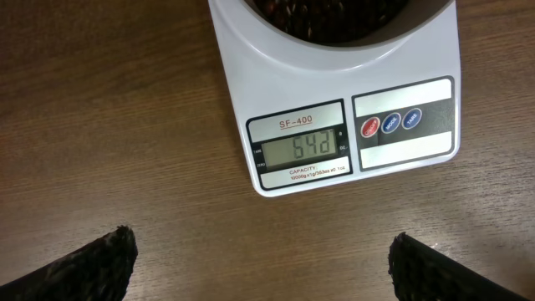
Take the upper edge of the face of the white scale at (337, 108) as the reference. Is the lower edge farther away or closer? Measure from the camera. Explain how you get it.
Normal (right, down, forward): x=0.00, y=0.29, z=-0.96
Result: farther away
